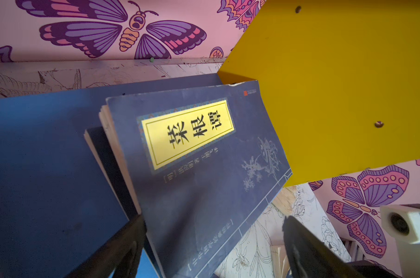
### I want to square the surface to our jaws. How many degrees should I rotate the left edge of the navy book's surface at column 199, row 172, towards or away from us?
Turn it 39° away from us

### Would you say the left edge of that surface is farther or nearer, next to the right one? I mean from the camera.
Nearer

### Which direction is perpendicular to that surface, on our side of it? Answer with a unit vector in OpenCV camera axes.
(0.62, -0.22, -0.75)

